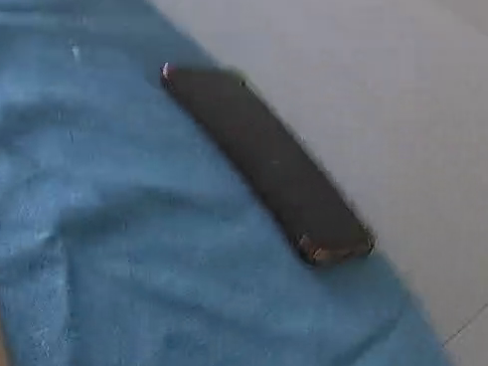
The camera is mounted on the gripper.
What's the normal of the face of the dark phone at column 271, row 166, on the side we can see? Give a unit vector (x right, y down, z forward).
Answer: [0.49, -0.71, -0.51]
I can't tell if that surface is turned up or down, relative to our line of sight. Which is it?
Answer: up
